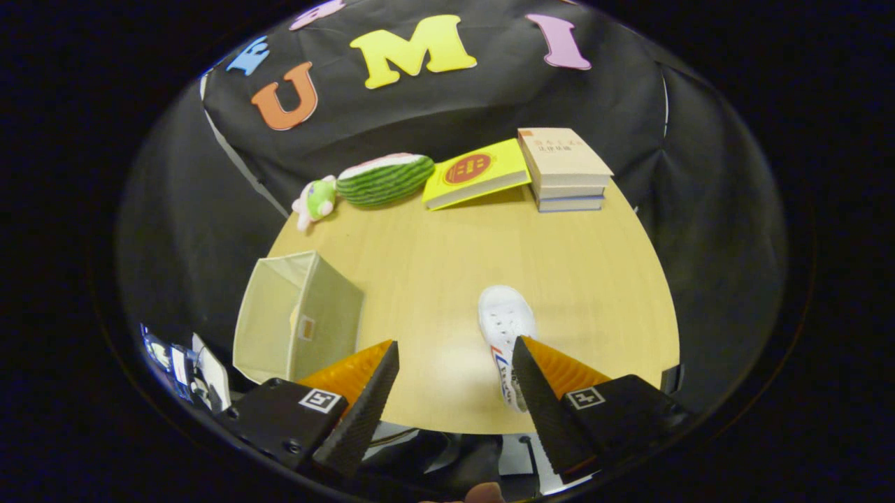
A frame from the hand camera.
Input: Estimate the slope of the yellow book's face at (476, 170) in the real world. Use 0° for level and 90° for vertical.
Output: 21°
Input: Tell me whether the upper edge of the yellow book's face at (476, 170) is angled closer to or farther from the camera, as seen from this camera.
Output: farther
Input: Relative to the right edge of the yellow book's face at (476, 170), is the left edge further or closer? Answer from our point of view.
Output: further
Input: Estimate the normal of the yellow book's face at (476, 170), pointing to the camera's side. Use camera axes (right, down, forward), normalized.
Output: [-0.53, -0.46, -0.71]
